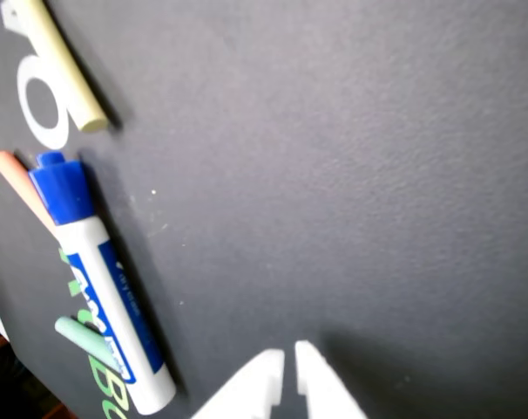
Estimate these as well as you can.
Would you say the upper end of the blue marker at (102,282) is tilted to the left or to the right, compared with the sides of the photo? to the left
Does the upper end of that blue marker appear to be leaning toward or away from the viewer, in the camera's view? toward the viewer
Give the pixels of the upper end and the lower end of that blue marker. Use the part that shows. (45,152) and (160,409)
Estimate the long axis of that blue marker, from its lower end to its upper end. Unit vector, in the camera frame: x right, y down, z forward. [-0.29, -0.94, -0.18]
